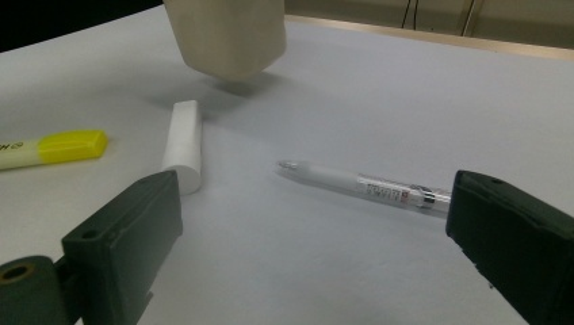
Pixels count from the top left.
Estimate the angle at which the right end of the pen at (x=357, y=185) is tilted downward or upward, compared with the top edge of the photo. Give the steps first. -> Ends: right (x=449, y=207); left (x=276, y=166)
Result: 13° down
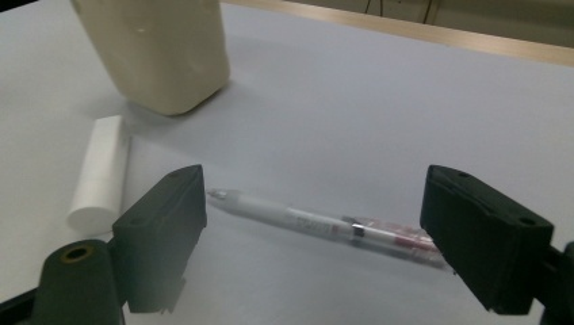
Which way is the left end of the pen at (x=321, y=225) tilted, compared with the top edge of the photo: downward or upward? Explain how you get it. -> Ends: left (x=204, y=198); right (x=452, y=255)
Result: up
